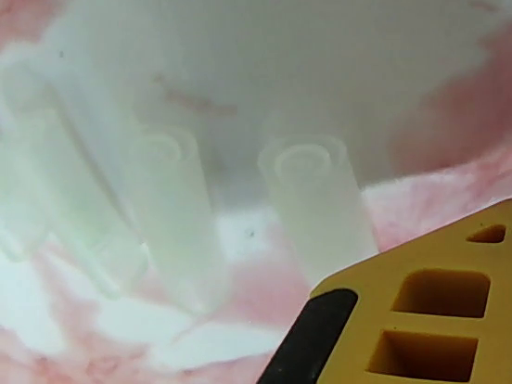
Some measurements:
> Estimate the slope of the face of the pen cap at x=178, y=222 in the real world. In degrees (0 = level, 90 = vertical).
0°
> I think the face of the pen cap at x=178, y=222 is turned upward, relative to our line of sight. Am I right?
no
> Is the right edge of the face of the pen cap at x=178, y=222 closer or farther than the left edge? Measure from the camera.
closer
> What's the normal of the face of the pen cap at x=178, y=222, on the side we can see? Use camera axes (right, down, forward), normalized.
x=-0.14, y=0.65, z=-0.74
